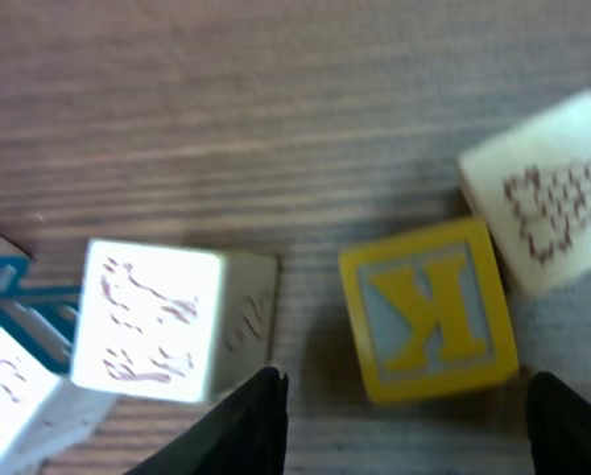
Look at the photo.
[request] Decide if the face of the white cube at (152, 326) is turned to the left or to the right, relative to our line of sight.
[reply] left
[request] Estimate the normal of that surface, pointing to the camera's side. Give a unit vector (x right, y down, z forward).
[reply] x=-0.34, y=-0.08, z=-0.94
